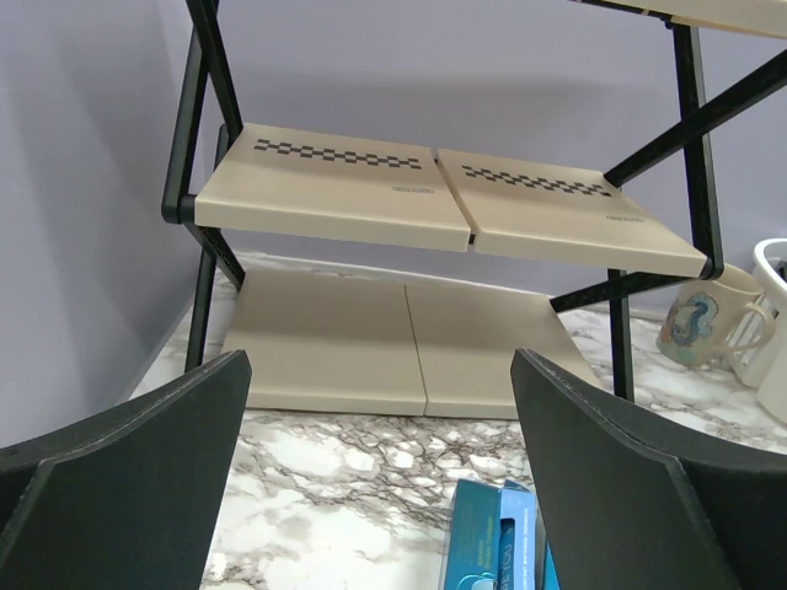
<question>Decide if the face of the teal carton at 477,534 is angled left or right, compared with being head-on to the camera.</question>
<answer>right</answer>
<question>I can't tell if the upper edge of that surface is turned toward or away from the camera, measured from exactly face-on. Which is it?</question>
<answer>away</answer>
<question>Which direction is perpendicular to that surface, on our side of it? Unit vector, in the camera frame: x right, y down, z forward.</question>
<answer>[0.13, -0.82, -0.56]</answer>
